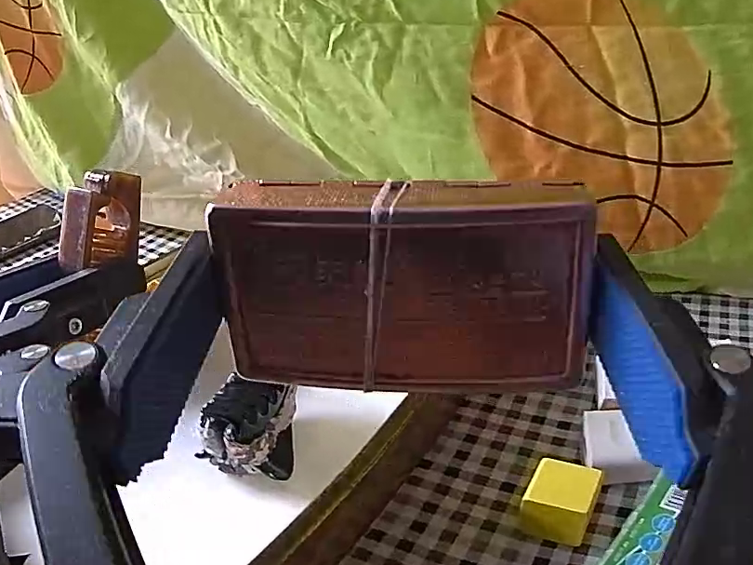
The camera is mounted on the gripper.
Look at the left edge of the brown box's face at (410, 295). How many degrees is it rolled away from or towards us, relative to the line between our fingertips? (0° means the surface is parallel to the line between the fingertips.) 6° away
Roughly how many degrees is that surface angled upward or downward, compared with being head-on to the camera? 26° down
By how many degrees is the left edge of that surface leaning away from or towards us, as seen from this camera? 6° away
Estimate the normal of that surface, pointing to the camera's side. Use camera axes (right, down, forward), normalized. (-0.15, 0.42, -0.90)
